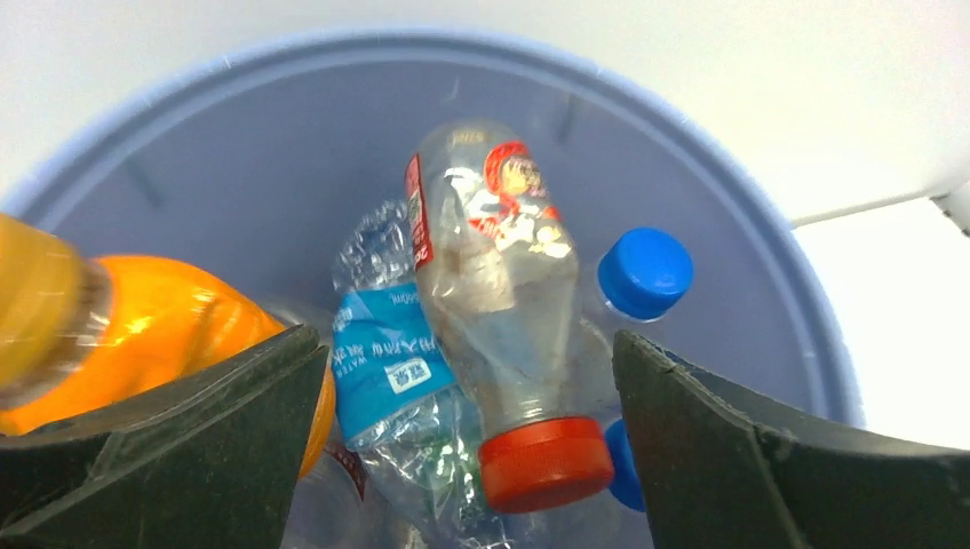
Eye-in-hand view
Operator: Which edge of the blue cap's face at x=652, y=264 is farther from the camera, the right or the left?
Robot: the right edge
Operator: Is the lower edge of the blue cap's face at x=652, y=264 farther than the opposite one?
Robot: no
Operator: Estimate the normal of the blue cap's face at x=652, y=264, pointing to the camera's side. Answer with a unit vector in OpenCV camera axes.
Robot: x=0.09, y=-0.48, z=-0.87
